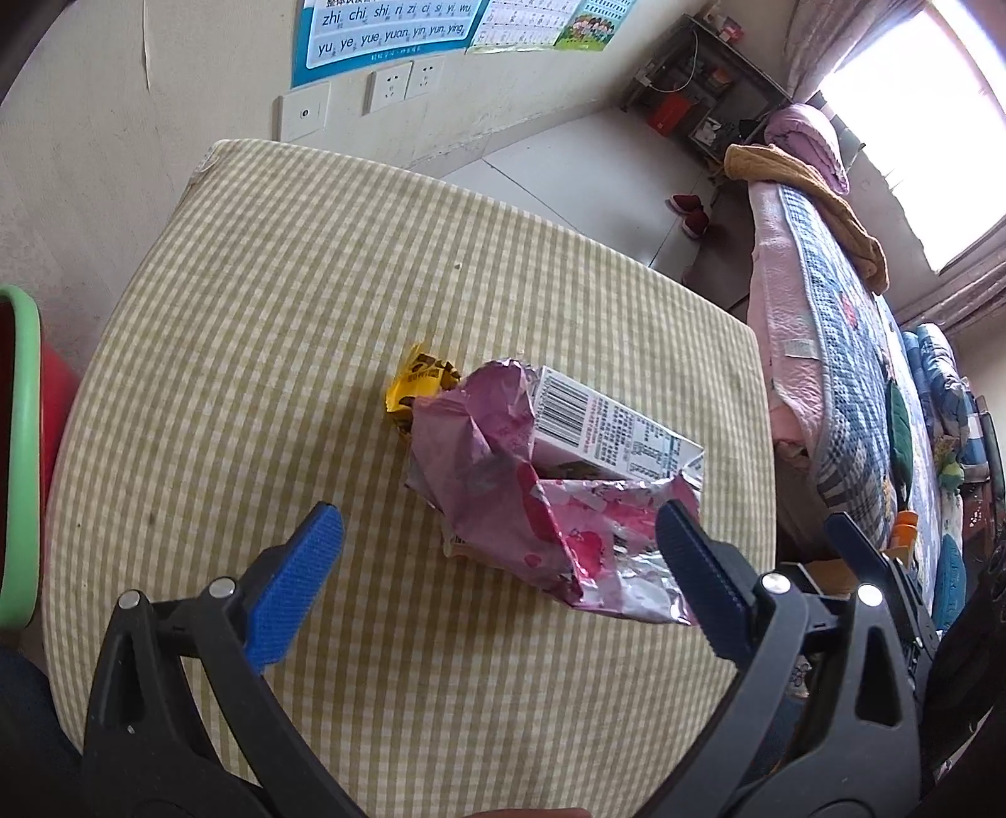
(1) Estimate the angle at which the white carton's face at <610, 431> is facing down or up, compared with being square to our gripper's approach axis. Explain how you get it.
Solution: Normal (right, down, forward): x=0.36, y=-0.36, z=-0.86
Fingers: x=-0.02, y=-0.30, z=0.95
Result: 40 degrees up
